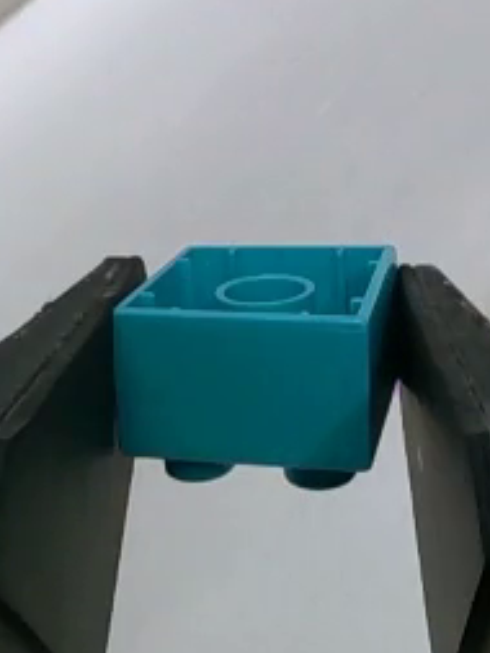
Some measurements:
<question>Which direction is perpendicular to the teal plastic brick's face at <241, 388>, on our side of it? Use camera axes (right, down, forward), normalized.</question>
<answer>(-0.26, 0.24, -0.94)</answer>
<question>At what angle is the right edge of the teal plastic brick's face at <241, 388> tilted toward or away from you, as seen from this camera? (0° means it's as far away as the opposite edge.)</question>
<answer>16° toward</answer>
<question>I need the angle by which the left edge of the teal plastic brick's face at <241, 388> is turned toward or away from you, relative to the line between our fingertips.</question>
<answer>11° away</answer>
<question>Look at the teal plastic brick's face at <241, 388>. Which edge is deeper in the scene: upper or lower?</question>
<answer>lower</answer>
